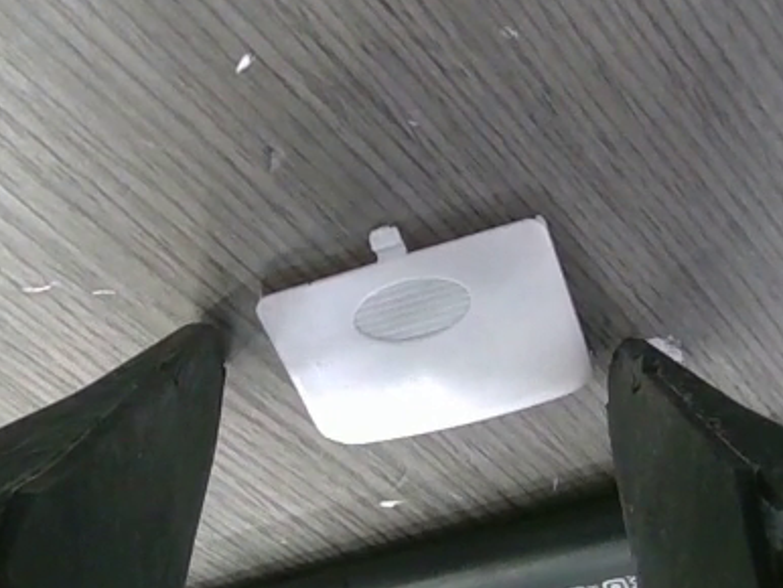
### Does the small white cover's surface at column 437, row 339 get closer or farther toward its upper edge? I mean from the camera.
Closer

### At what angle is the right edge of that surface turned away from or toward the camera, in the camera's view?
Toward by 3 degrees

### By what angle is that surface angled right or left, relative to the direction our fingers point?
Left by 3 degrees

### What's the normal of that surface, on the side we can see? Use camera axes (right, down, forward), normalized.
(-0.09, 0.50, -0.86)

